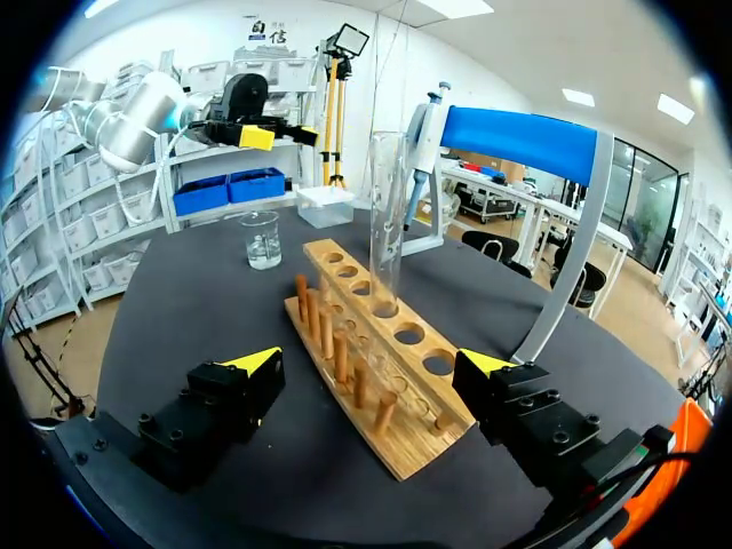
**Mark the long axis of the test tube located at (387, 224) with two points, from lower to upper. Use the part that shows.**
(382, 316) and (391, 131)

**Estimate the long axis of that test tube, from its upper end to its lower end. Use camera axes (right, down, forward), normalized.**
(-0.01, 0.84, 0.54)

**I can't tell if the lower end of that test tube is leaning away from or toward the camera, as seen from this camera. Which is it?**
Away from the camera

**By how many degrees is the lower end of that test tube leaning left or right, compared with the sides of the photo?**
Left by 3 degrees

